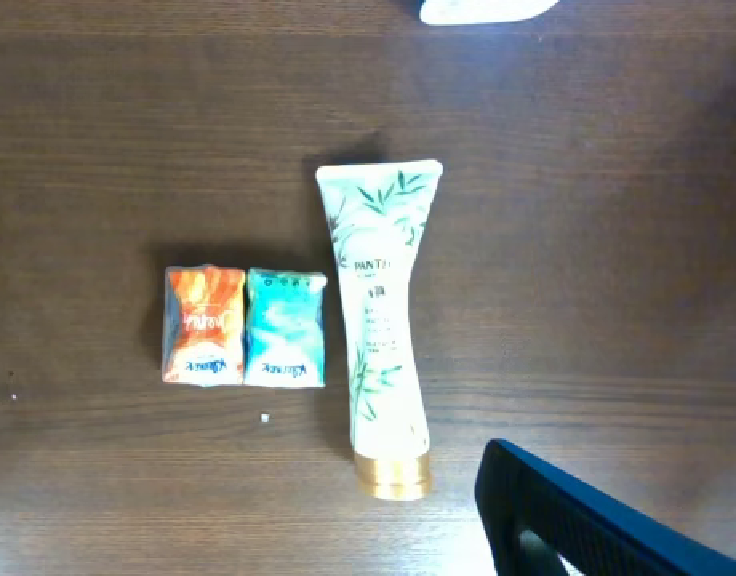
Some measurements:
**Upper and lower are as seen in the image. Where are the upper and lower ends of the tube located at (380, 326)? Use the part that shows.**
(367, 161) and (391, 499)

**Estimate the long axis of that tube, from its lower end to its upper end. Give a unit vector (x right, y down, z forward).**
(-0.07, -1.00, 0.00)

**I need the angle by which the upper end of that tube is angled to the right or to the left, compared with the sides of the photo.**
Left by 4 degrees.

